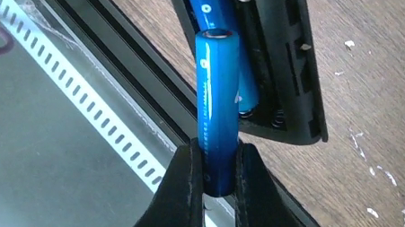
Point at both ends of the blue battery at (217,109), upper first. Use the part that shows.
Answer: (216,29) and (219,196)
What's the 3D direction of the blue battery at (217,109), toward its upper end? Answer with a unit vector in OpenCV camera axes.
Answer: [-0.03, -0.88, -0.47]
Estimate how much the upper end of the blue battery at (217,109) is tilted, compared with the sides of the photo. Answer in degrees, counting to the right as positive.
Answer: -1
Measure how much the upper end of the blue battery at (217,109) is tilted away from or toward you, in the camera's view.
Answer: toward me by 29°
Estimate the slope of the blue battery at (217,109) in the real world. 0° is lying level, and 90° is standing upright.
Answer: 3°
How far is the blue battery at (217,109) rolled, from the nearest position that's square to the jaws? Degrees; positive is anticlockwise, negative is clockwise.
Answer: 0
